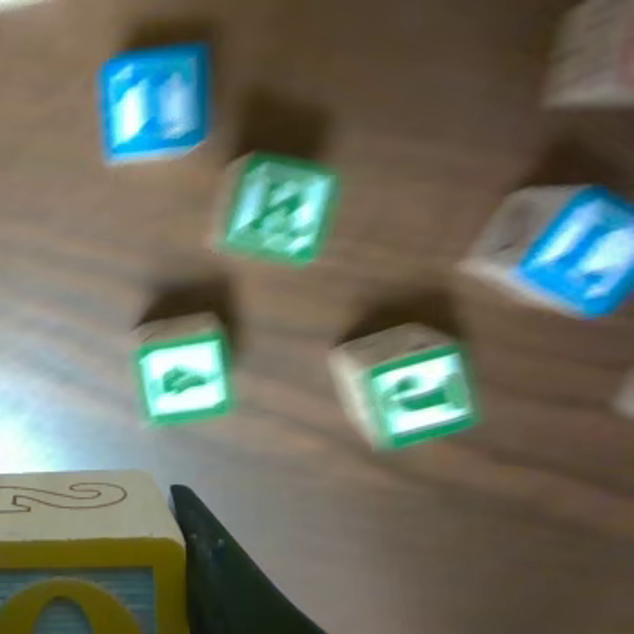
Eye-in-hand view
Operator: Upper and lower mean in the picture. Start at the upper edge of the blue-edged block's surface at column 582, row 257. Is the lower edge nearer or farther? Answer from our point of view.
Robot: Farther.
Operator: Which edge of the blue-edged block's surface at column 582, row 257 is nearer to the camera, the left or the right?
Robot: Left.
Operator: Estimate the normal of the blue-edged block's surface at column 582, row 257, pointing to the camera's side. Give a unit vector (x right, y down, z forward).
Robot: [0.29, 0.19, -0.94]
